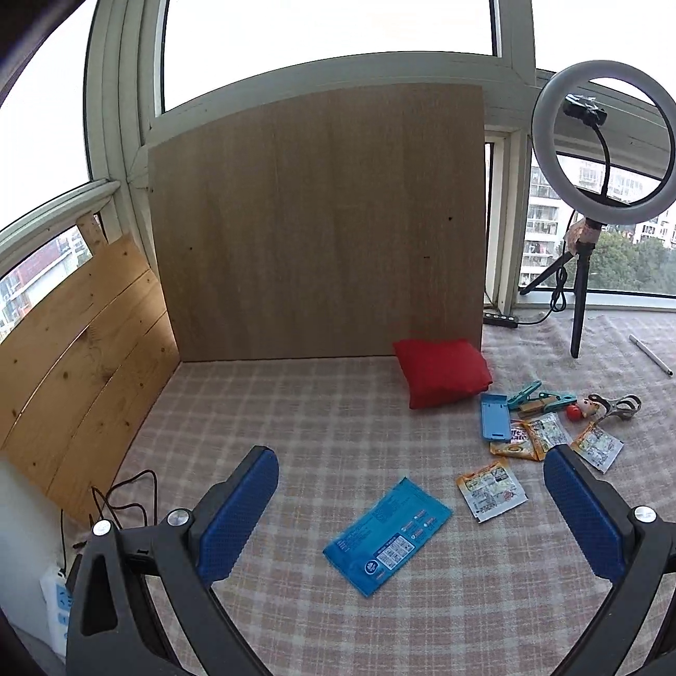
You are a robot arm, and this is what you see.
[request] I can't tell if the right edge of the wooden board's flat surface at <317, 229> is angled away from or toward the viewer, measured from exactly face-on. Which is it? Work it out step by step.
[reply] Normal (right, down, forward): x=-0.19, y=0.40, z=-0.89
Result: Toward the viewer
